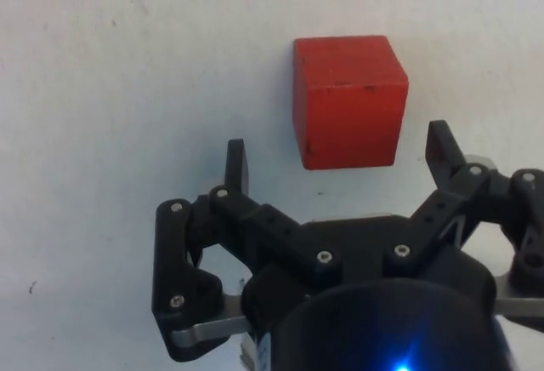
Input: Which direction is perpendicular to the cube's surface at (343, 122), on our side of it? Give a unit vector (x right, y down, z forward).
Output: [0.10, 0.65, -0.76]
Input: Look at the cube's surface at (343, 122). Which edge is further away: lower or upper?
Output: lower
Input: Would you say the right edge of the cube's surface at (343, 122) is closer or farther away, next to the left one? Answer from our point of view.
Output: farther away
